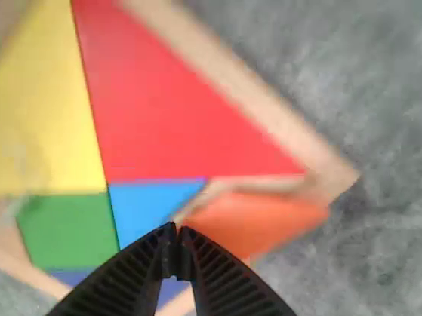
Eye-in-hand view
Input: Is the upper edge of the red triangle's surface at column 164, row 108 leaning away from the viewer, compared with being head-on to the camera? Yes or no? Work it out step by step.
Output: Normal (right, down, forward): x=0.00, y=0.37, z=-0.93
Result: no
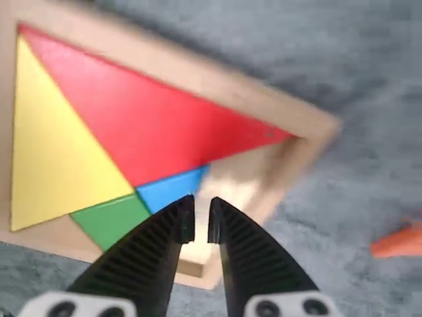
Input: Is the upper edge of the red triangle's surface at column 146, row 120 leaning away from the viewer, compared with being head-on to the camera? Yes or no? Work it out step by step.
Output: Normal (right, down, forward): x=-0.02, y=0.57, z=-0.82
Result: no
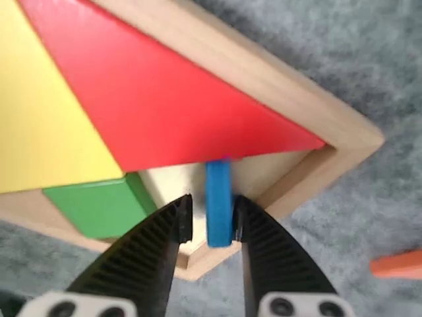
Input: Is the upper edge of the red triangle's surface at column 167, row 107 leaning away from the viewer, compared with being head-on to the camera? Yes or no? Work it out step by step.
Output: Normal (right, down, forward): x=-0.06, y=0.66, z=-0.75
Result: no
